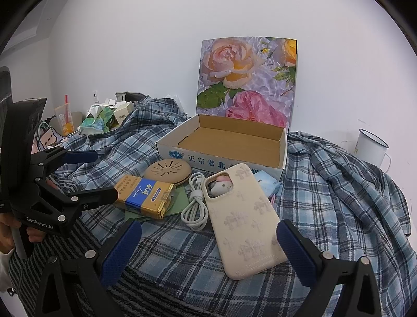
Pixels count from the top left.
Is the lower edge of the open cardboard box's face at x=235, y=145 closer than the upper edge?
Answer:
yes
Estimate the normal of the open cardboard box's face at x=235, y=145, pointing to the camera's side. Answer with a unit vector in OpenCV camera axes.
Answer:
[-0.07, -0.81, -0.58]
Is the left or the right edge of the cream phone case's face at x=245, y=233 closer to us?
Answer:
right
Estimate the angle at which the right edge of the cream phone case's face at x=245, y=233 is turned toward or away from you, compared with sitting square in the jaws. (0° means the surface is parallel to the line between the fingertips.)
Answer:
toward by 27°
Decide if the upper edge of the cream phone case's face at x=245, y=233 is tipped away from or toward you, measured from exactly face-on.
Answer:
away
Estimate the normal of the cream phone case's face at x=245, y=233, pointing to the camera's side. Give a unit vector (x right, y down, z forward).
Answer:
[-0.44, -0.60, -0.66]
